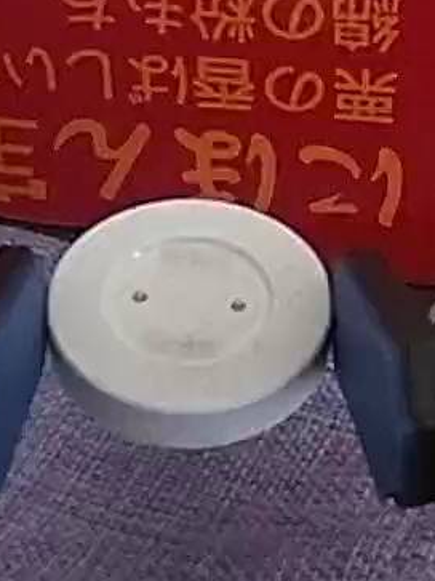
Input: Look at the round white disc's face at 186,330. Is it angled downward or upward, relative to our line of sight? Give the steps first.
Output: Normal (right, down, forward): x=-0.05, y=-0.61, z=-0.79
Result: up
